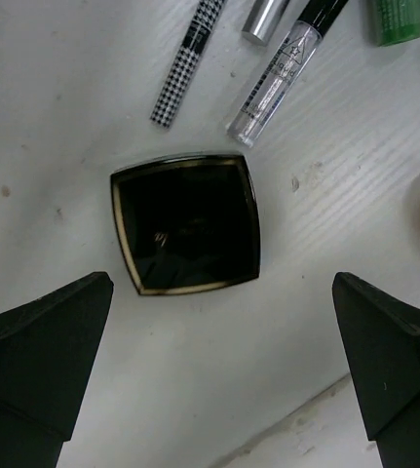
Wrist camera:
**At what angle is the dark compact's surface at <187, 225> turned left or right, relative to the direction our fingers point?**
Right by 6°

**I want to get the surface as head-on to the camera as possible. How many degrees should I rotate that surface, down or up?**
Turn it up by 16°

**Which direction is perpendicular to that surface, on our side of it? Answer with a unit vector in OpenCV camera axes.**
[0.00, 0.29, -0.96]

